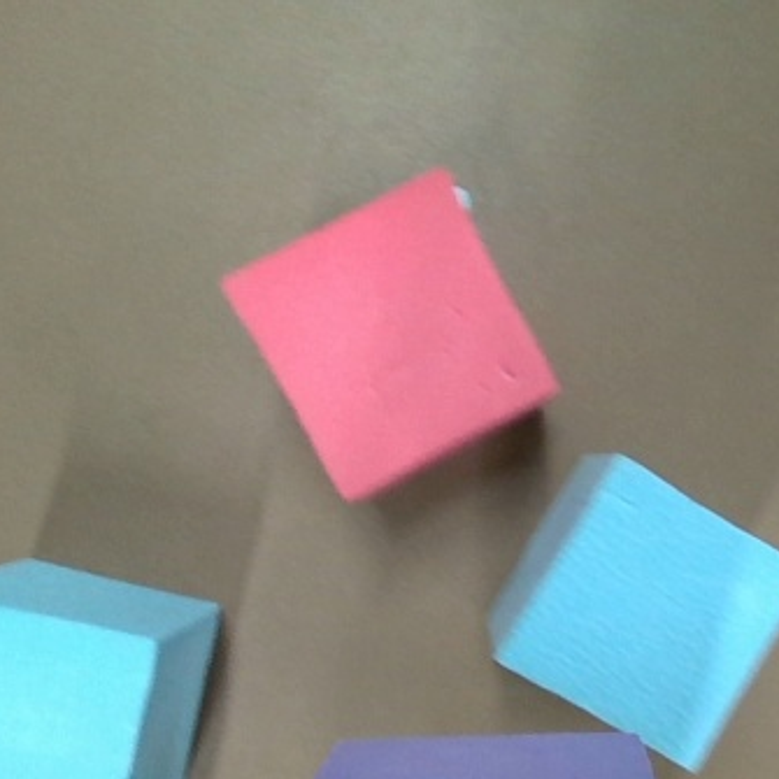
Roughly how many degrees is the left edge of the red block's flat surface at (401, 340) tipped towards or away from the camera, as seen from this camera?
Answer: away by 4 degrees
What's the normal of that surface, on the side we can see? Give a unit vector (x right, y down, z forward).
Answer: (-0.09, -0.05, -1.00)
